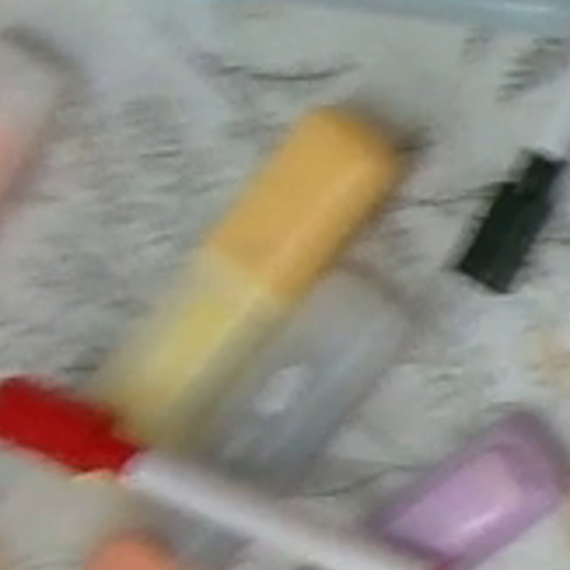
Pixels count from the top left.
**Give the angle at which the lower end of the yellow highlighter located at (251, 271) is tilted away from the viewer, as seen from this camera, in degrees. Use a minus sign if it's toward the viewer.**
20

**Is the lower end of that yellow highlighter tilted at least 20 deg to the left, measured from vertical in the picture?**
yes

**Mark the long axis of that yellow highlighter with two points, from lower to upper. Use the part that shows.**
(127, 432) and (368, 119)

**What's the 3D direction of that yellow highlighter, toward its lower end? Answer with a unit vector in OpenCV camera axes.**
[-0.54, 0.77, 0.34]

